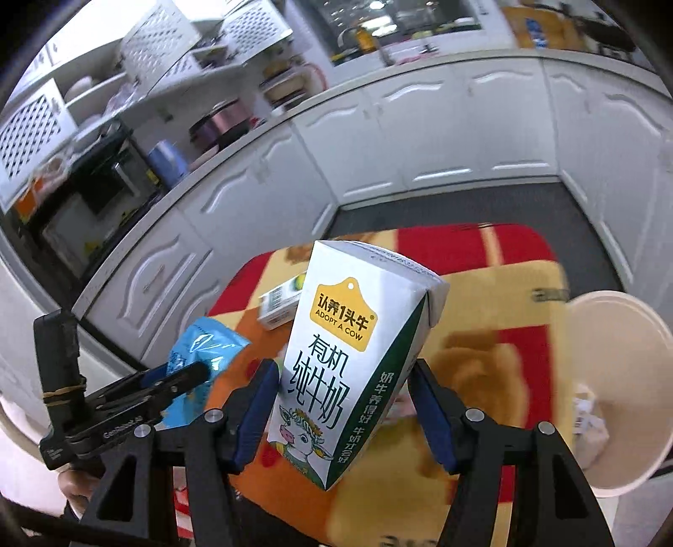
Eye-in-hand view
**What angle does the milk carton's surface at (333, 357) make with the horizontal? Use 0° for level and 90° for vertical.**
41 degrees

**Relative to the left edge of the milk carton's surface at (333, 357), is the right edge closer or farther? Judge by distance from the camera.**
closer

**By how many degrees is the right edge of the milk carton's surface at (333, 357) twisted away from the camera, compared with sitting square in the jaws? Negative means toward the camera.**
-35

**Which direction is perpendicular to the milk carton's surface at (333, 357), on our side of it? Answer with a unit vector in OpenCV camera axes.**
x=-0.58, y=-0.05, z=-0.81

